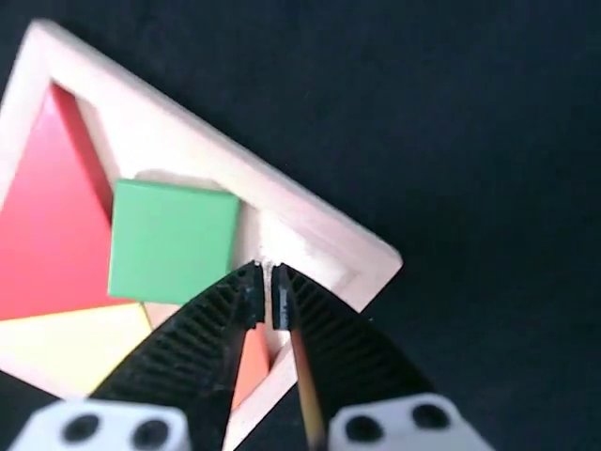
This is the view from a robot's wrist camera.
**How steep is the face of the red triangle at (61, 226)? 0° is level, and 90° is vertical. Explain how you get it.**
Normal (right, down, forward): [-0.05, 0.39, -0.92]
Up: [-0.05, 0.37, -0.93]
Result: 1 degree

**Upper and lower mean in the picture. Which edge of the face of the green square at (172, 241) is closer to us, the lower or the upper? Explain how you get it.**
Normal (right, down, forward): [-0.04, 0.32, -0.95]
Result: The upper edge

